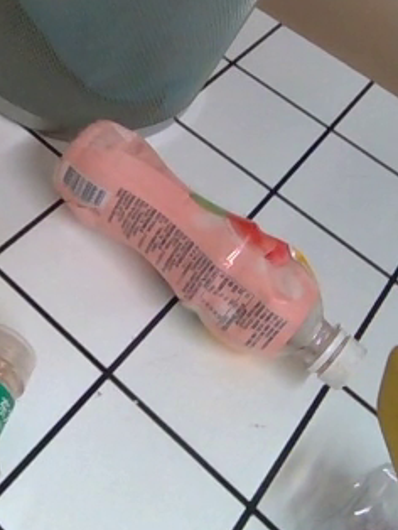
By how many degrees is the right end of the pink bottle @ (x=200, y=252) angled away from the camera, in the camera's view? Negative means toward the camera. -5
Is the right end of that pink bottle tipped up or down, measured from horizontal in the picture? Down.
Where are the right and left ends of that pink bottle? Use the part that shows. (x=352, y=371) and (x=66, y=148)
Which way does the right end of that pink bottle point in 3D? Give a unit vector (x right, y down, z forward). [0.79, 0.61, -0.07]
